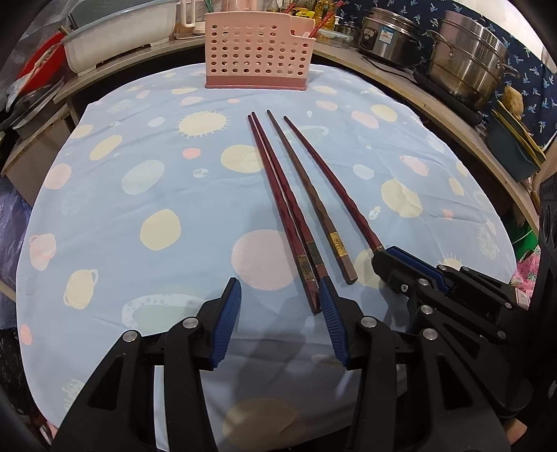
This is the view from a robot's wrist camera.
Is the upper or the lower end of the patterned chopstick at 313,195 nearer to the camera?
lower
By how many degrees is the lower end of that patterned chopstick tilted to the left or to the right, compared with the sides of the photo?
26 degrees right
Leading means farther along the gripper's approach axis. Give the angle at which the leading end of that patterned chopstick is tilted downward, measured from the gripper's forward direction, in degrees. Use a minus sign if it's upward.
-42
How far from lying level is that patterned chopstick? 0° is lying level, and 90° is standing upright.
1 degree
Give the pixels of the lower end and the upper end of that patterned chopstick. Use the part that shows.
353,283 and 267,110
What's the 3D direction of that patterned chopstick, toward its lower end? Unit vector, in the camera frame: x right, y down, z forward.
(0.27, 0.81, -0.52)
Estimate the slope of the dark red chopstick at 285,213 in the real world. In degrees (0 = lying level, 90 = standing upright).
1 degree
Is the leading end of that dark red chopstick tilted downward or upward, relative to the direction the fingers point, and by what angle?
41 degrees up
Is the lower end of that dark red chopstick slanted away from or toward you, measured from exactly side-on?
toward
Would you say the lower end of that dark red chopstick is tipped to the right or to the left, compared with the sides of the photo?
right
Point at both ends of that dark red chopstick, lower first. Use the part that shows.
319,312 and 249,115
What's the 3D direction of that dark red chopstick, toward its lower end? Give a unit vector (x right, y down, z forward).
(0.26, 0.81, -0.53)
